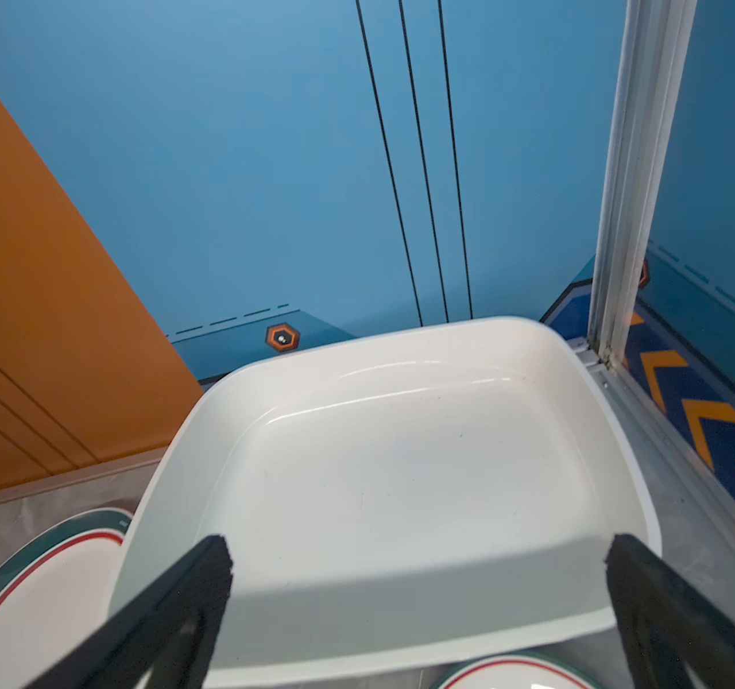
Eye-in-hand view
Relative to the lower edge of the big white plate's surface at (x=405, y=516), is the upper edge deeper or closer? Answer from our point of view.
deeper
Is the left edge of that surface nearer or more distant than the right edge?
more distant
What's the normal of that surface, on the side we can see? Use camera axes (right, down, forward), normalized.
(-0.25, -0.74, -0.63)
